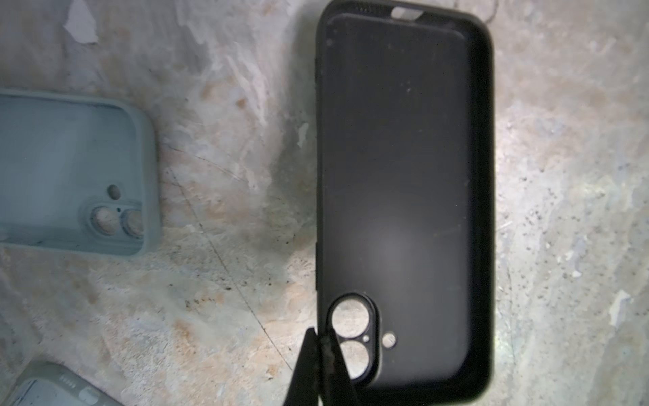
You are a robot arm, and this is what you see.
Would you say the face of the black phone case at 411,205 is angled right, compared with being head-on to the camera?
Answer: Yes.
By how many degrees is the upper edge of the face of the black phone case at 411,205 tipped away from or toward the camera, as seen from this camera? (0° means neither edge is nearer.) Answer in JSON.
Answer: {"direction": "none", "degrees": 0}
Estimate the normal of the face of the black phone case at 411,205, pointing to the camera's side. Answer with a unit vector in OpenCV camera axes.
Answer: [0.14, -0.01, -0.99]
